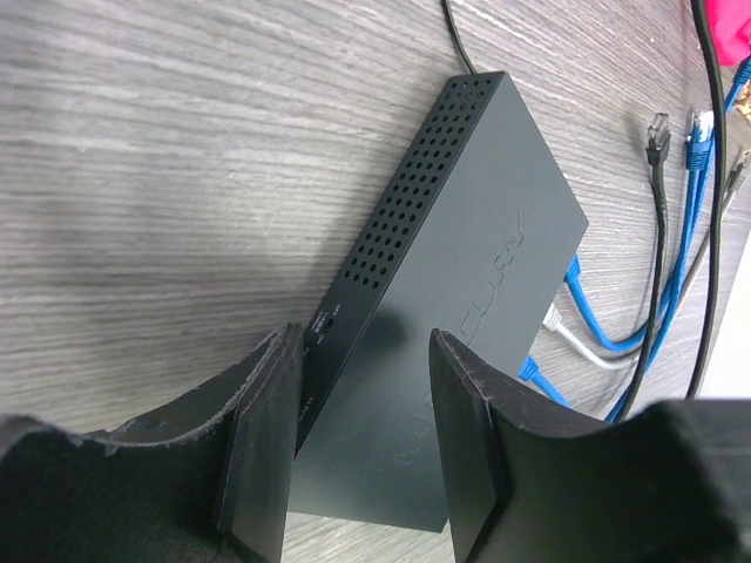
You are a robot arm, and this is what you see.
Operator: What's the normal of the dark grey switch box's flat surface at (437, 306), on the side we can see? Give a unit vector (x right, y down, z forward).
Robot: x=0.61, y=0.22, z=-0.76
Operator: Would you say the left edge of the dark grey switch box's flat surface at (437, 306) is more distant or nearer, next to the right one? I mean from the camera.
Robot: Nearer
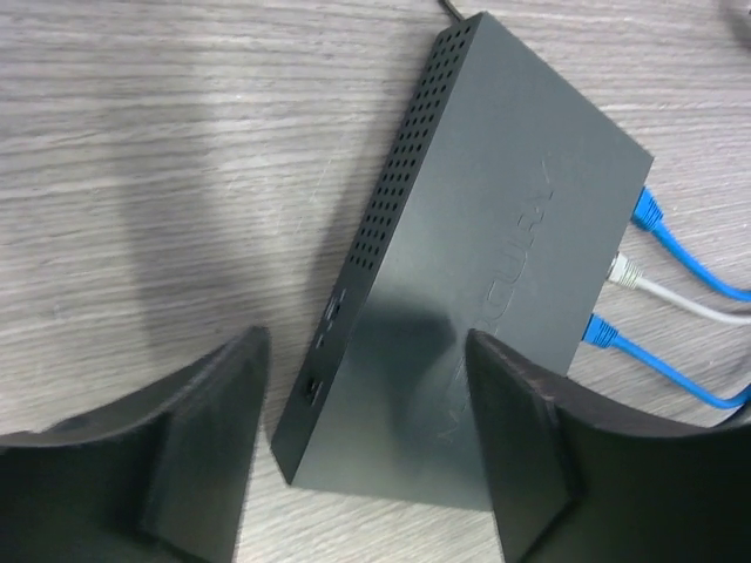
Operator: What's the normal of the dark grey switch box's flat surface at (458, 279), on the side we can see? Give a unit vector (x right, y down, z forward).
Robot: x=0.43, y=0.19, z=-0.88
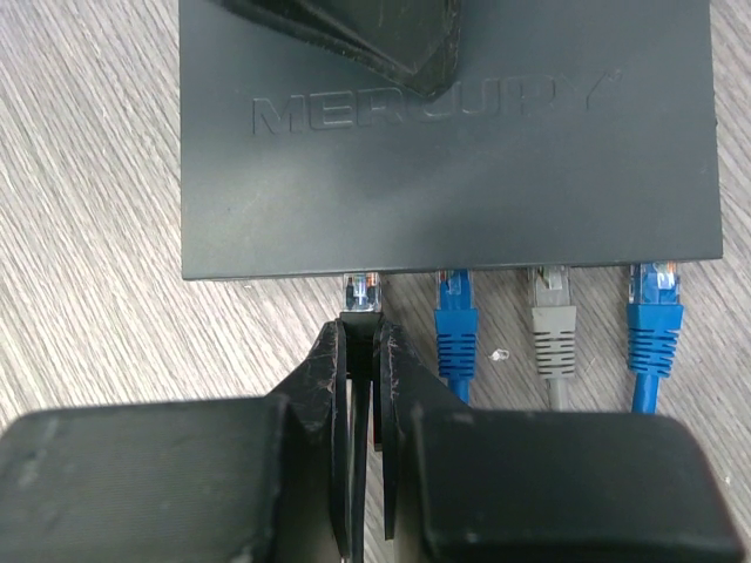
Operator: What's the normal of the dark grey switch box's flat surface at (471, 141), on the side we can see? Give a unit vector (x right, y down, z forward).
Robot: x=-0.13, y=-0.04, z=-0.99
